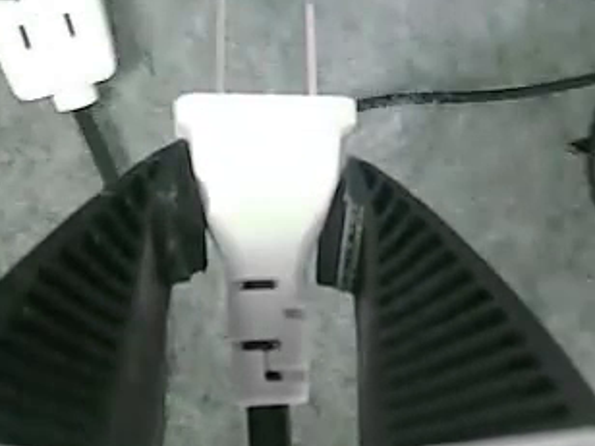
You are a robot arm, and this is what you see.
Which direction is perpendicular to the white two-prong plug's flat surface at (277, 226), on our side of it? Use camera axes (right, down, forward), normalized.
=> (-0.01, 0.20, -0.98)
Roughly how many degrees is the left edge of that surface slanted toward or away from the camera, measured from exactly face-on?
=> 2 degrees away
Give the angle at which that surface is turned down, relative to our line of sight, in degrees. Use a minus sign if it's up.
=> 12
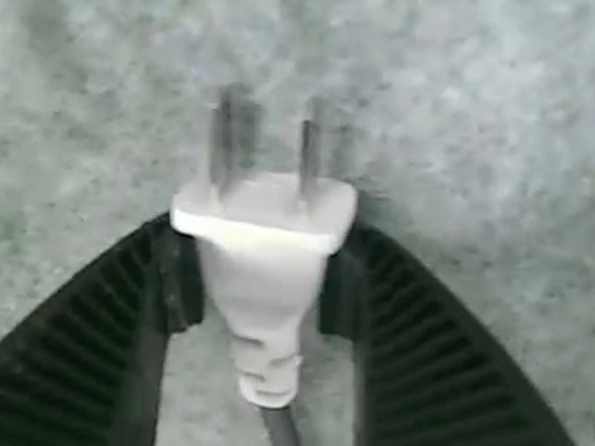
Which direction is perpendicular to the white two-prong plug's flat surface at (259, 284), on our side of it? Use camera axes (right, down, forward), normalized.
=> (-0.16, 0.64, -0.75)
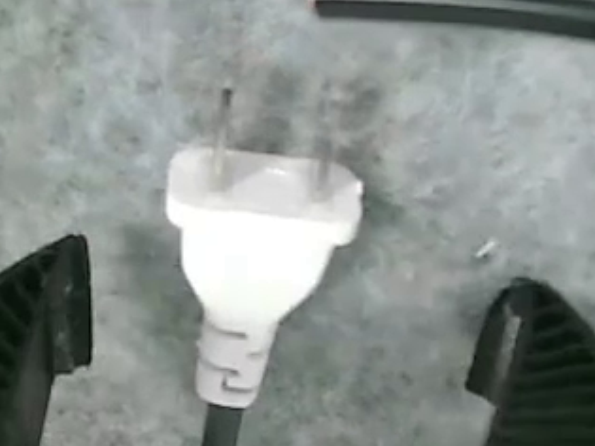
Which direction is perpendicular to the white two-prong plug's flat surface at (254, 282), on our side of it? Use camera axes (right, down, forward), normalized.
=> (-0.05, 0.50, -0.86)
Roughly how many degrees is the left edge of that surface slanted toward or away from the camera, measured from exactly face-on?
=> 7 degrees away
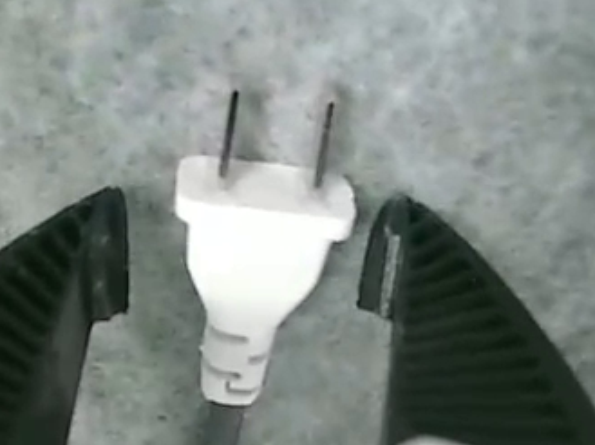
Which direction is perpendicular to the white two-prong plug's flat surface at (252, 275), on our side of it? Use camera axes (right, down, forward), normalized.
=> (0.04, 0.60, -0.80)
